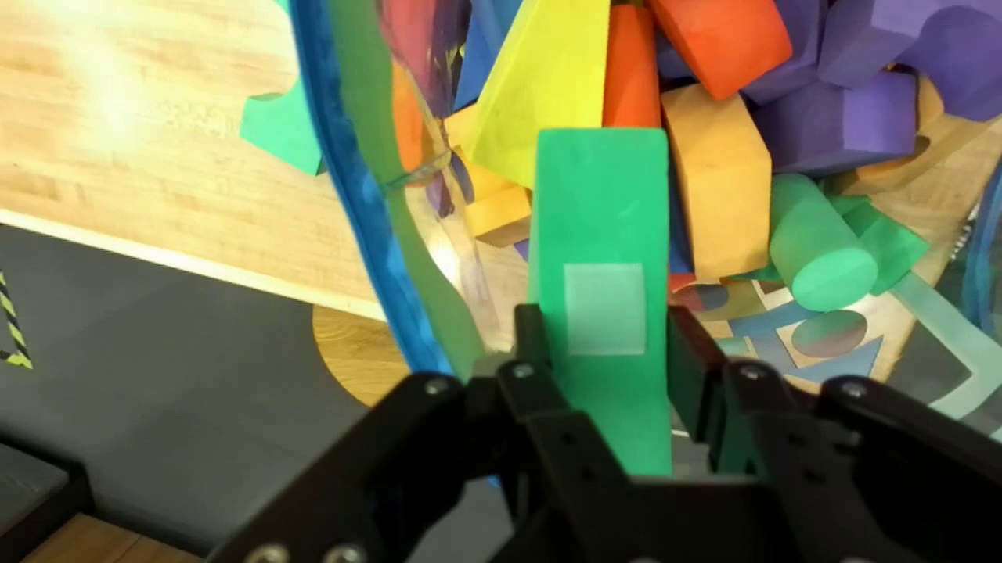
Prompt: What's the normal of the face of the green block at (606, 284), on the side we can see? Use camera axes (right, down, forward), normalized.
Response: [-0.06, -0.03, -1.00]

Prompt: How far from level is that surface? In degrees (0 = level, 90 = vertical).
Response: 27°.

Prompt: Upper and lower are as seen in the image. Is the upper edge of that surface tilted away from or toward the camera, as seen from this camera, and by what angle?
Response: 2° away.

